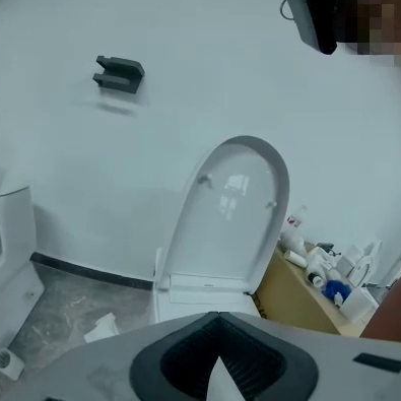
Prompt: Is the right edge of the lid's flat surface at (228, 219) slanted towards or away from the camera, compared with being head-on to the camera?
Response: away

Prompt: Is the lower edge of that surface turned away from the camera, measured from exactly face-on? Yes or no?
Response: yes

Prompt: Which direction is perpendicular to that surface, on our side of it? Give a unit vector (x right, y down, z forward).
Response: (0.25, 0.15, -0.96)

